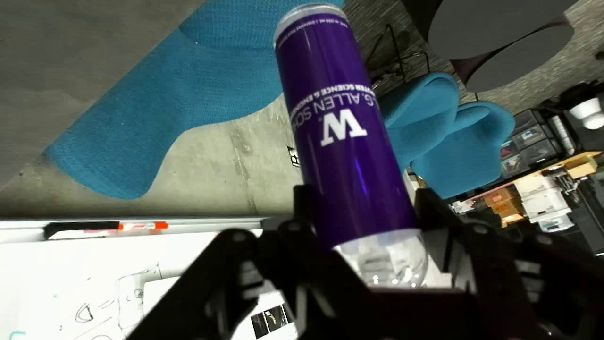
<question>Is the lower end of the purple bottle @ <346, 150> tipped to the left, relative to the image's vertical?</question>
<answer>No</answer>
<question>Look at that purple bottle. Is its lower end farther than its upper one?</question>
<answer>No</answer>
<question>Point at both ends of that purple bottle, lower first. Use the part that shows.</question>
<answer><391, 293> and <301, 5></answer>
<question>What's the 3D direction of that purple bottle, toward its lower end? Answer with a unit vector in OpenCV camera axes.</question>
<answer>[0.23, 0.90, -0.36]</answer>
